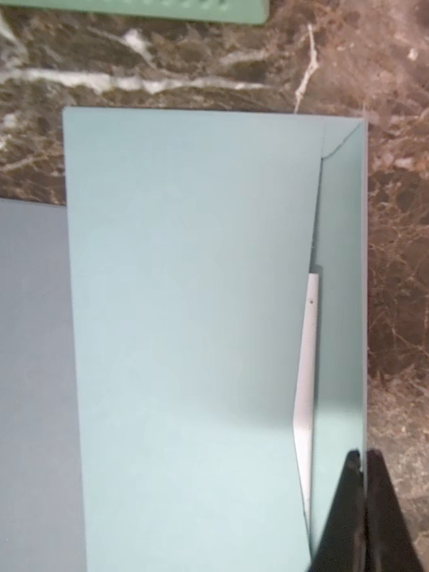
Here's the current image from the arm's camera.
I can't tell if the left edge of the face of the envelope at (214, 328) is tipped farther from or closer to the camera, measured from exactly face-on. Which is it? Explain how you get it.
Normal (right, down, forward): [-0.33, 0.06, -0.94]
Result: farther

